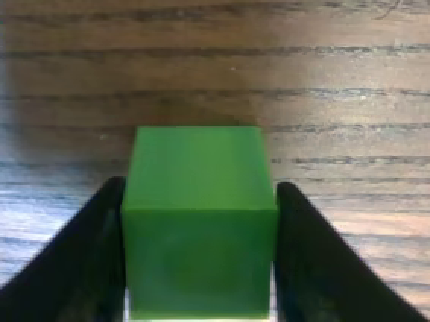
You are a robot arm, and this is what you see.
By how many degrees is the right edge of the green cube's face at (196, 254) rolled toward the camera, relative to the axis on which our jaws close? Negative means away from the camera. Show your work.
Normal (right, down, forward): x=0.04, y=0.45, z=-0.89
Line between the fingertips: x=1.00, y=0.02, z=0.03
Result: -1
